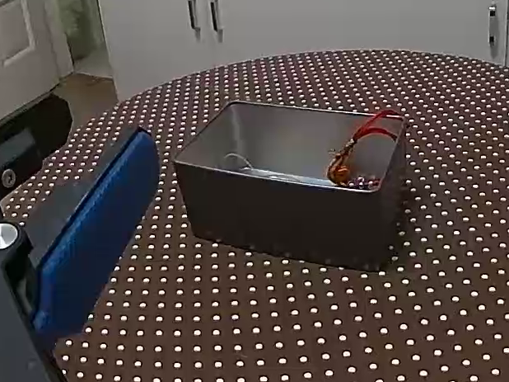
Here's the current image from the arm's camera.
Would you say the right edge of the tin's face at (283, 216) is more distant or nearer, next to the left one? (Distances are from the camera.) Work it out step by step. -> Normal (right, down, forward): x=-0.42, y=0.58, z=-0.70
Result: nearer
